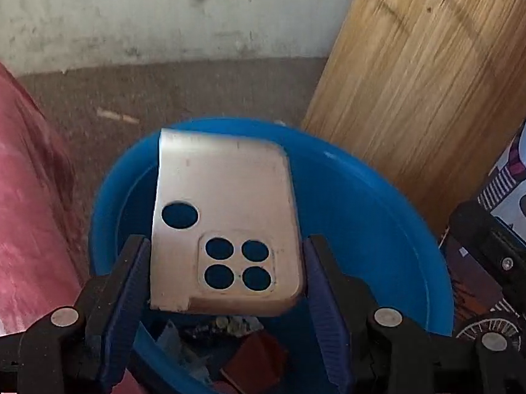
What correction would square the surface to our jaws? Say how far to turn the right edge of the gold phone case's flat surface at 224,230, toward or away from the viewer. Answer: Turn it toward the viewer by 4°
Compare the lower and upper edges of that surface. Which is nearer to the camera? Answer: Lower
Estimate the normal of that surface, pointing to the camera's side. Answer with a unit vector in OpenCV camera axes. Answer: [0.17, -0.52, -0.84]
